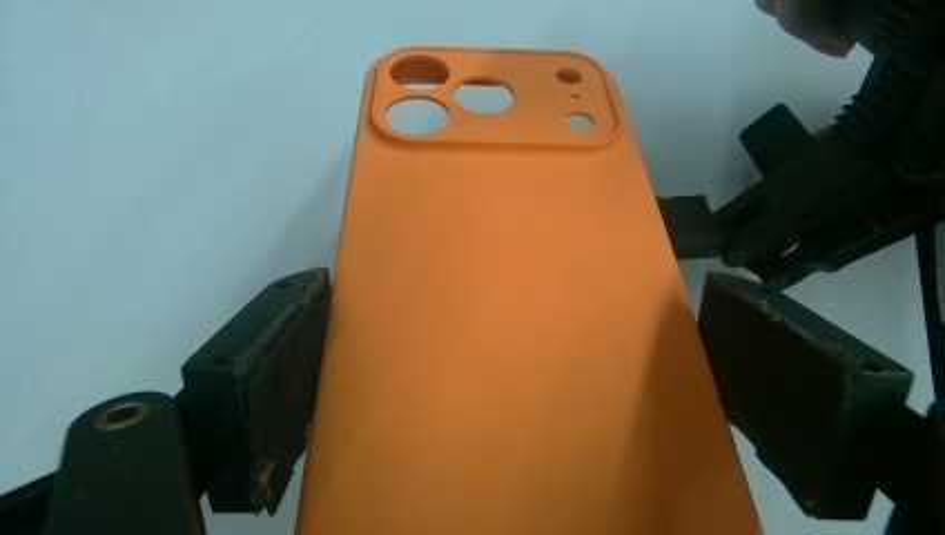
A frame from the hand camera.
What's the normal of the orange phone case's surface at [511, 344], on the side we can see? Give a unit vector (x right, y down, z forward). [0.07, -0.54, -0.84]
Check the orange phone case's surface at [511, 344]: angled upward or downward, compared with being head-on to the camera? Up.
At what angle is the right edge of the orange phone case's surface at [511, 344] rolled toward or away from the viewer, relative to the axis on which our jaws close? 4° away.
